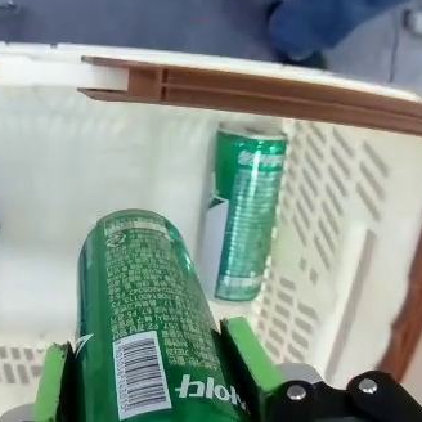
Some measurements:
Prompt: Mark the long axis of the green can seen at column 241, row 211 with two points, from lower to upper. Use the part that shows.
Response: column 226, row 301 and column 253, row 121

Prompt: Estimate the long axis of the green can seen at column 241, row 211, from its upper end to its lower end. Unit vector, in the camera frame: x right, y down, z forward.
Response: (-0.13, 0.95, 0.27)

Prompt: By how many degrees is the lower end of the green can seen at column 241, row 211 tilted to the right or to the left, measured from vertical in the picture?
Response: To the left by 9°

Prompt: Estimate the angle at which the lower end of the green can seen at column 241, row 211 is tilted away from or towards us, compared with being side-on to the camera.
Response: Away from us by 16°

